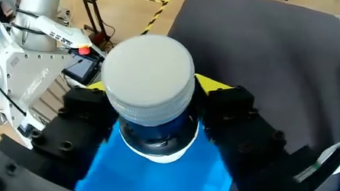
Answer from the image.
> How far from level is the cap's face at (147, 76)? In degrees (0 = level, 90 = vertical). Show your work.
Normal (right, down, forward): x=0.00, y=-0.30, z=-0.95
Up: x=-0.03, y=-0.45, z=-0.89
Result: 9 deg.
